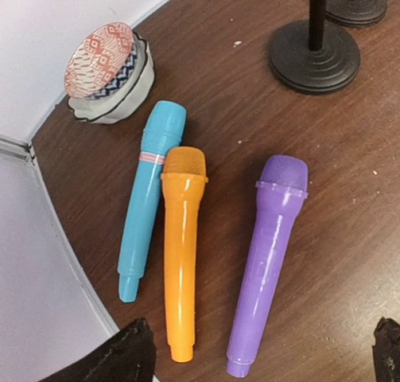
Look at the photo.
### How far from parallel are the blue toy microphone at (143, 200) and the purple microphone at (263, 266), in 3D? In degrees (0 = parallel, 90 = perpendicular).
2°

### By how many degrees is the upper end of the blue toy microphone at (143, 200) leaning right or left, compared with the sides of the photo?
right by 13°

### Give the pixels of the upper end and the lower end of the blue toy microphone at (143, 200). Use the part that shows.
(171, 102) and (125, 302)

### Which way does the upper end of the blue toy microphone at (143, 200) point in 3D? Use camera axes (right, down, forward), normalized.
(0.25, -0.97, -0.04)

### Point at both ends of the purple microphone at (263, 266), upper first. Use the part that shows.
(290, 156) and (235, 376)

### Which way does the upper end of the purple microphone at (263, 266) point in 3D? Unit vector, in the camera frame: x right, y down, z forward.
(0.22, -0.97, -0.05)

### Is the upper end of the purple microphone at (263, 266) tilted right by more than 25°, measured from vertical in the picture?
no

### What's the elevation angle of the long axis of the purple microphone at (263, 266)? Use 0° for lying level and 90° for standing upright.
6°

